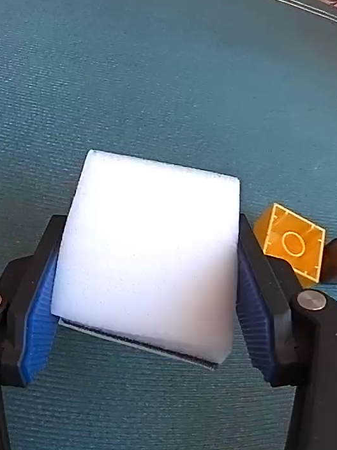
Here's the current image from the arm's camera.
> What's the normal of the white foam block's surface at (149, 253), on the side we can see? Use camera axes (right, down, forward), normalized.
(0.23, -0.34, -0.91)
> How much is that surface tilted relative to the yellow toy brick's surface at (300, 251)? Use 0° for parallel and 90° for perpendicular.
8 degrees.
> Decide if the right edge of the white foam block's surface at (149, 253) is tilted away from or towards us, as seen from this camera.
Away.
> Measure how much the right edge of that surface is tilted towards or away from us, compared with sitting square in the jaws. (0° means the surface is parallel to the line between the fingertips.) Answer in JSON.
{"direction": "away", "degrees": 10}
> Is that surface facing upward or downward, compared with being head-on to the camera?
Up.
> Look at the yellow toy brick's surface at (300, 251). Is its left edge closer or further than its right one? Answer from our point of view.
Closer.
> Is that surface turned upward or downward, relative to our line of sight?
Up.
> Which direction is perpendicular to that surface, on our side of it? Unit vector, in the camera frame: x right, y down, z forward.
(0.33, -0.42, -0.85)
